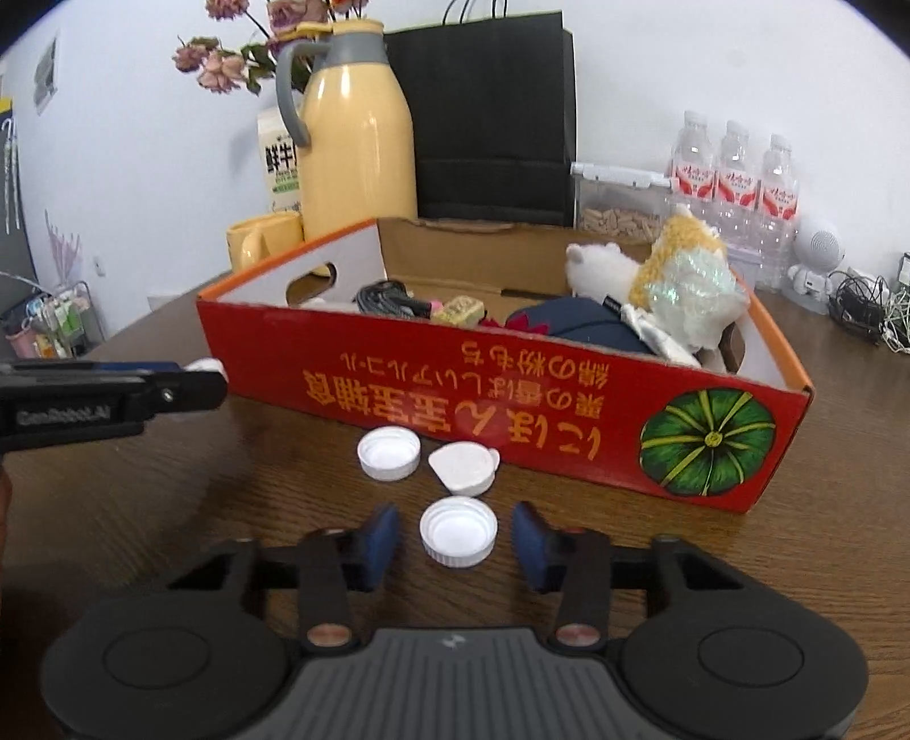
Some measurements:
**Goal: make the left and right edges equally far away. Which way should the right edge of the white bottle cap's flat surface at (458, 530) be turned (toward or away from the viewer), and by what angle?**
Turn it 1° away from the viewer.

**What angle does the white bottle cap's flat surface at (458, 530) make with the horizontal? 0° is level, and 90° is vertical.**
6°.

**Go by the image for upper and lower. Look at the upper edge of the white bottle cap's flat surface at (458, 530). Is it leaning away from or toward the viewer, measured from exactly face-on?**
Away.

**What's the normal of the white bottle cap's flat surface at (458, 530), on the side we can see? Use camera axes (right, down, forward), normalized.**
[-0.03, -0.80, -0.59]

